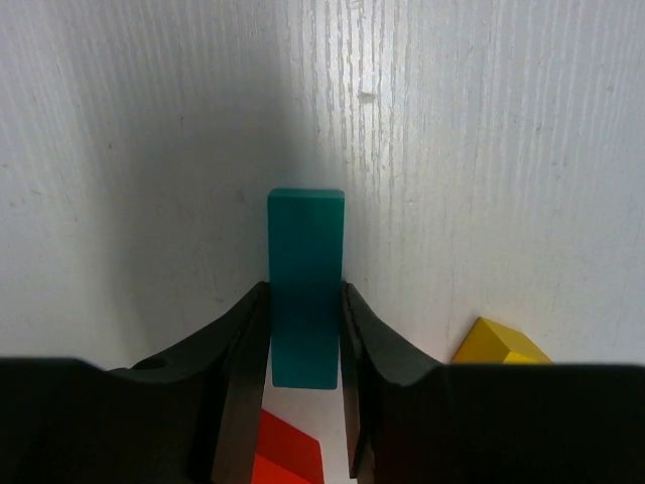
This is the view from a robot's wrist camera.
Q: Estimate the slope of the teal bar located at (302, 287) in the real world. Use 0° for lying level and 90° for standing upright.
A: 1 degree
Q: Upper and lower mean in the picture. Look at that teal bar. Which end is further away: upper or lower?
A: lower
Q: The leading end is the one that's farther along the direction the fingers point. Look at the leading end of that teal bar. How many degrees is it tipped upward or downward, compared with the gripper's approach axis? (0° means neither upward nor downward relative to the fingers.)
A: up by 58 degrees
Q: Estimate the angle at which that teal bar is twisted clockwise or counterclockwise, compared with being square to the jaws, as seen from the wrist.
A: CW by 1 degree
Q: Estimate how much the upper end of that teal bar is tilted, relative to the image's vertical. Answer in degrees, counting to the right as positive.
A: 0
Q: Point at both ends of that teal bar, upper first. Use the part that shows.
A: (303, 189) and (302, 389)
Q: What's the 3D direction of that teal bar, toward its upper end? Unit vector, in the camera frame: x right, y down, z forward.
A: x=0.02, y=-0.95, z=-0.31
